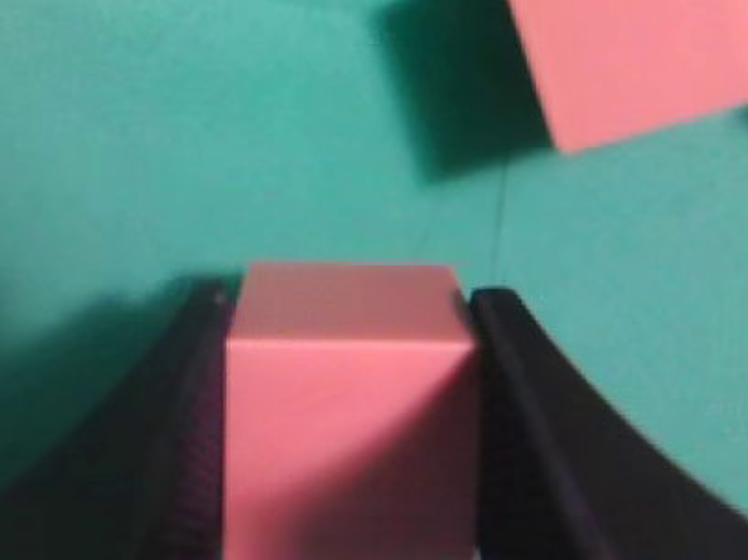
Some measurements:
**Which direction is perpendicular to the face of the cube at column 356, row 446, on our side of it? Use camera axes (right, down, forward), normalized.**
[0.05, 0.31, -0.95]

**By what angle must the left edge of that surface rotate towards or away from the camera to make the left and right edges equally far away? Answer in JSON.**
{"turn": "away", "degrees": 2}

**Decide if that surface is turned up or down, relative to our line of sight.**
down

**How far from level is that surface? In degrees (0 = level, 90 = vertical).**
13°

